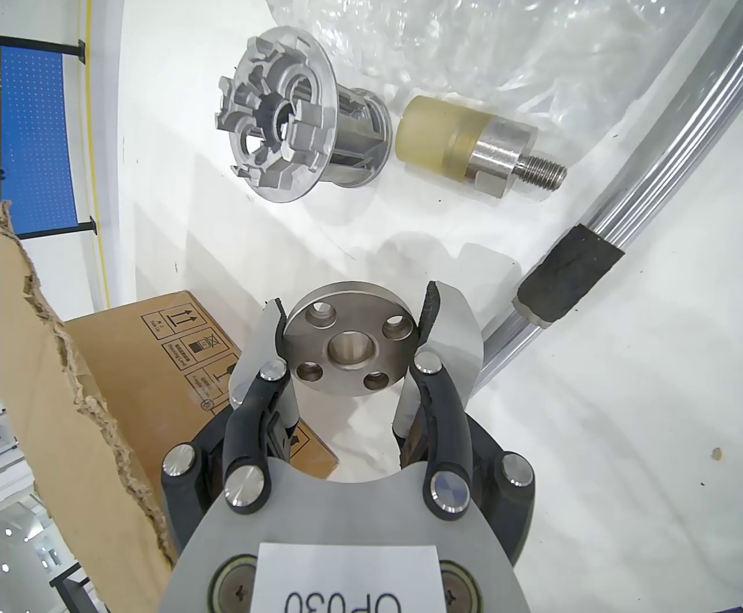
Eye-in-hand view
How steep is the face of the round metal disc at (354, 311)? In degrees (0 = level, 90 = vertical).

33°.

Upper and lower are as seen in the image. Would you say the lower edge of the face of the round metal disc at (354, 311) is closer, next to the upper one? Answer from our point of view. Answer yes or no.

No.

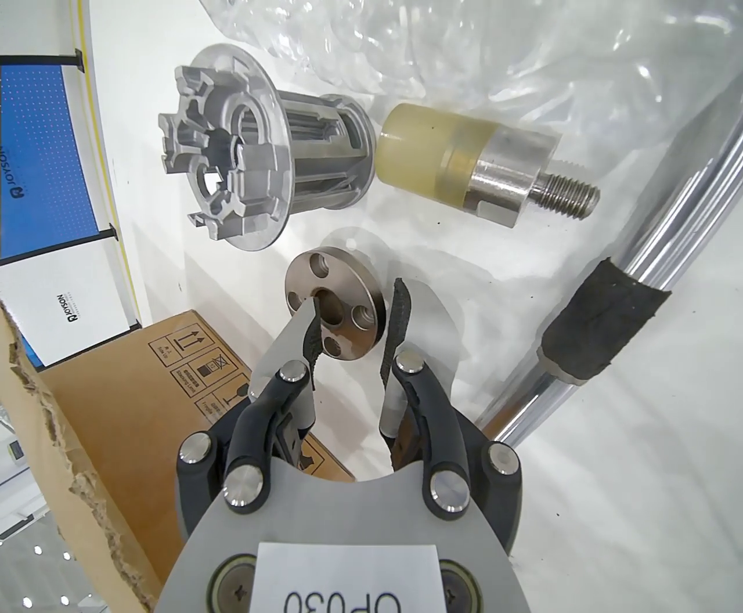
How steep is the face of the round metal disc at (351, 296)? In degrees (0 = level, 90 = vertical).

6°.

